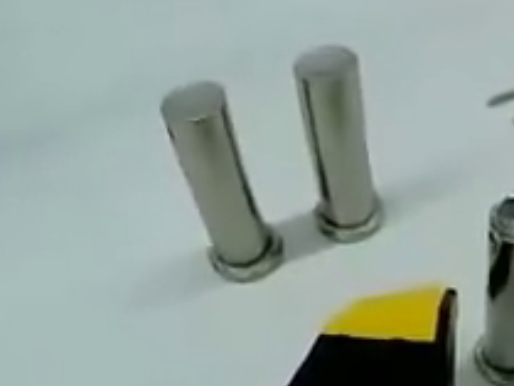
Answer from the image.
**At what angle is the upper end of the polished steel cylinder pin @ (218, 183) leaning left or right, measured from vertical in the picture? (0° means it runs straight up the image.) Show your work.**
Ends: upper (187, 86); lower (257, 278)
Result: left by 20 degrees

